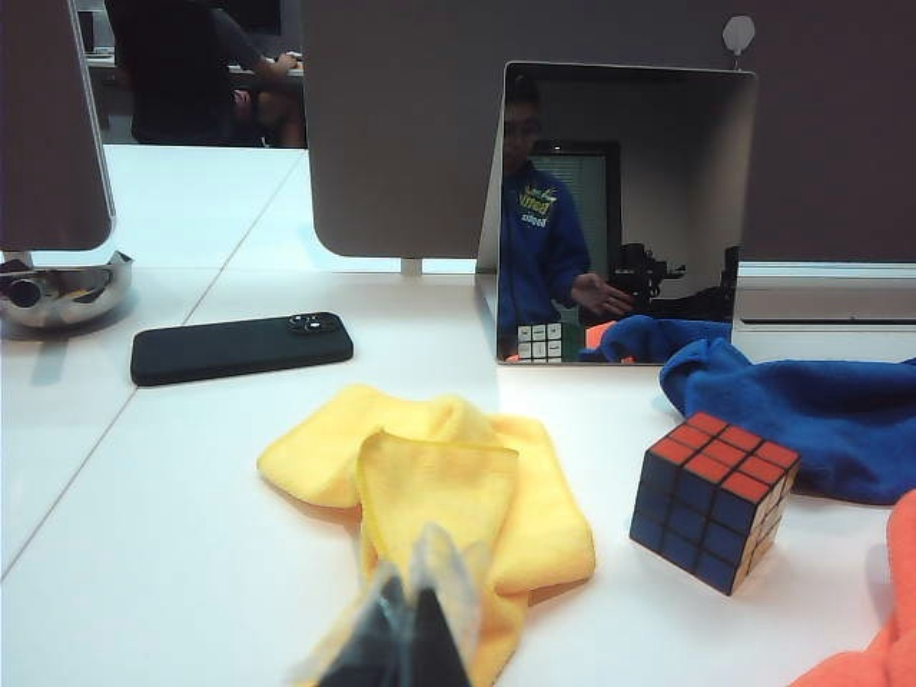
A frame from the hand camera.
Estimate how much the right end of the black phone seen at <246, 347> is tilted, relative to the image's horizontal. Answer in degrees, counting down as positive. -7
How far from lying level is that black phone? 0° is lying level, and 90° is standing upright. 0°
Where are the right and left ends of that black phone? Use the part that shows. <351, 334> and <129, 361>
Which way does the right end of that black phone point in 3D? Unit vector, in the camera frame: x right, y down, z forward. x=0.93, y=-0.13, z=0.33
